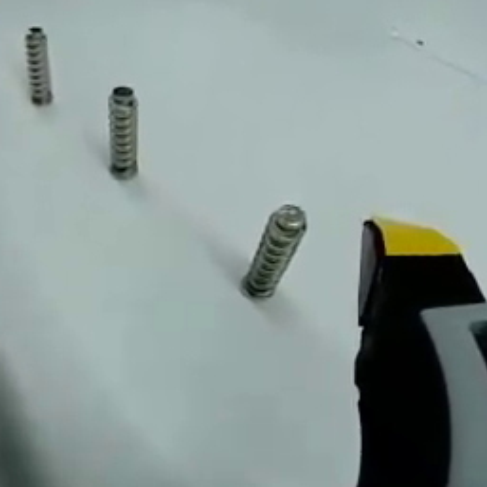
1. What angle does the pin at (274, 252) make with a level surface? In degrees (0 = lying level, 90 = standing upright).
87°
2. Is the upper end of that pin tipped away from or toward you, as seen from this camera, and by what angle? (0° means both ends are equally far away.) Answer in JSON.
{"direction": "toward", "degrees": 50}
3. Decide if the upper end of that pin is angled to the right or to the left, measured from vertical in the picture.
right
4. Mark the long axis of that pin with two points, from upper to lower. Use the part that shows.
(294, 205) and (253, 298)
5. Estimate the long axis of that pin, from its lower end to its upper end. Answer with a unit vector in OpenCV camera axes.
[0.20, -0.63, -0.75]
